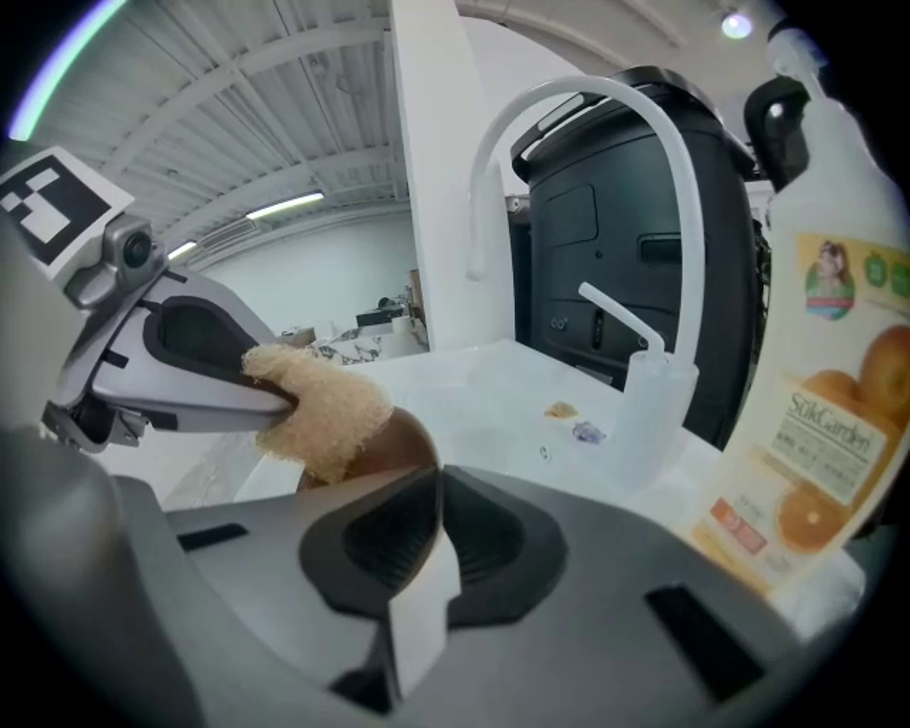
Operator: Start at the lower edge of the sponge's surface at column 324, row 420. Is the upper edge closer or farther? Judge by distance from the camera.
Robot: closer
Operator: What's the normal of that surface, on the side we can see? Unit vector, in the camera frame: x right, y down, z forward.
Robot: x=0.36, y=0.39, z=-0.85
